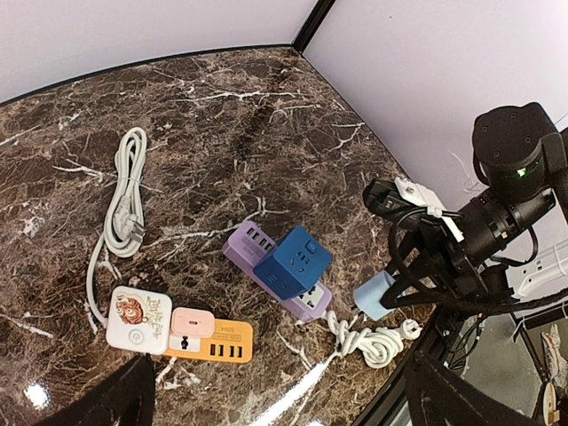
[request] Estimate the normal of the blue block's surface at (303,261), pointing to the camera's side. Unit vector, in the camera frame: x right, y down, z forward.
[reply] (0.44, -0.46, -0.77)
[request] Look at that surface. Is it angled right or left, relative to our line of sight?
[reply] right
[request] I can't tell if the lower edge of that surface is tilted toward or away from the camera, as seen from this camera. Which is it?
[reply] toward
